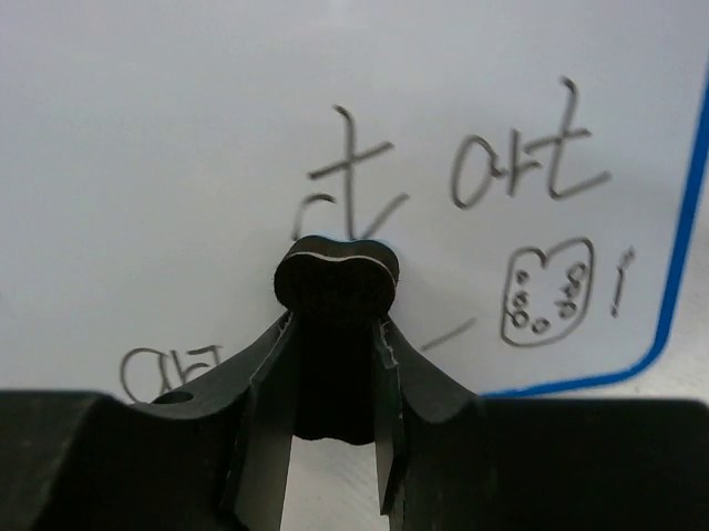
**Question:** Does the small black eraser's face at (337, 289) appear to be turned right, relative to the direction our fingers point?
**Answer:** no

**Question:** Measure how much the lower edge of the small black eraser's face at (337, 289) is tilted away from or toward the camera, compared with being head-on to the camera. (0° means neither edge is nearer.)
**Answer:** 21° away

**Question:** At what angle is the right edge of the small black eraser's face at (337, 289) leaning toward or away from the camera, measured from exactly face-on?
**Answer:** 11° toward

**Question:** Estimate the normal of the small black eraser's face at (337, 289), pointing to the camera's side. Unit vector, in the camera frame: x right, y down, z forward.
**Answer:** (-0.14, 0.30, -0.95)

